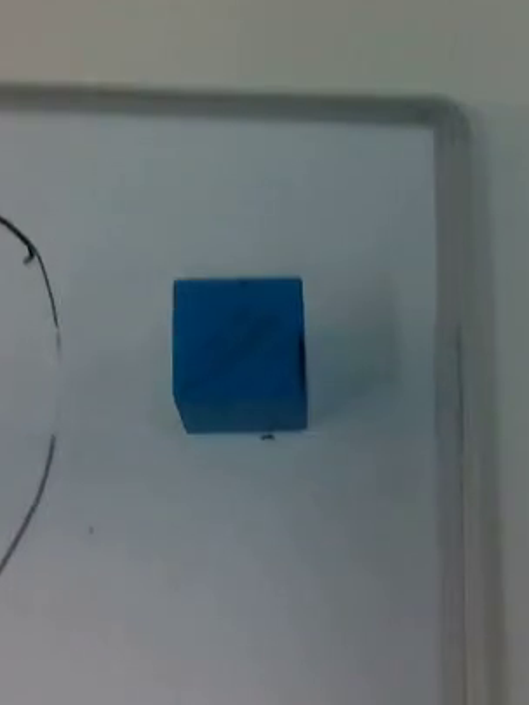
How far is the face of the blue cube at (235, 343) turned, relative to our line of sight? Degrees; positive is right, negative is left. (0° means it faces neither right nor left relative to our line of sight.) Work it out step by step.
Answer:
Normal (right, down, forward): x=-0.06, y=-0.33, z=-0.94
Result: -5
